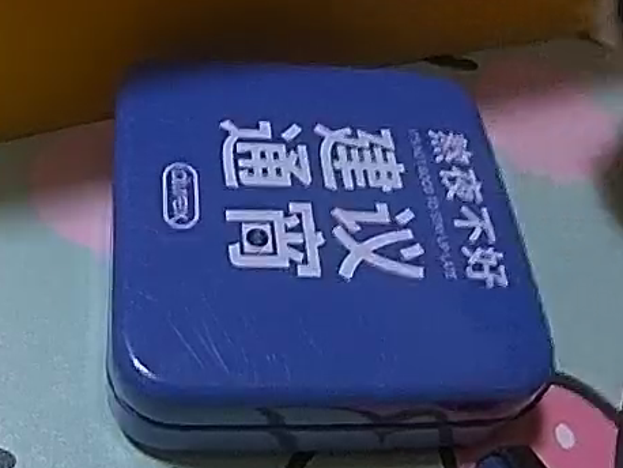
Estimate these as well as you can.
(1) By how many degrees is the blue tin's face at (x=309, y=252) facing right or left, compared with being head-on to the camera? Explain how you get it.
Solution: Normal (right, down, forward): x=0.20, y=-0.56, z=-0.80
Result: 14° right
